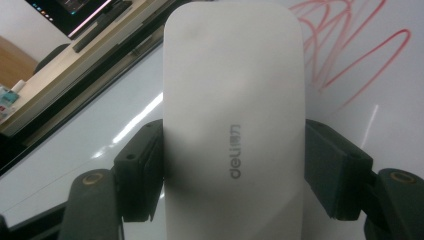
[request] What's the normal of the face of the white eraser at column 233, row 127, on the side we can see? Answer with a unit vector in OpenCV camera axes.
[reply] [0.01, -0.03, -1.00]
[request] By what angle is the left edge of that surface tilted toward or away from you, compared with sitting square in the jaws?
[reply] Toward by 1 deg
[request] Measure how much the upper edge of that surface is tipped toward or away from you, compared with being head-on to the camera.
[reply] 0 deg
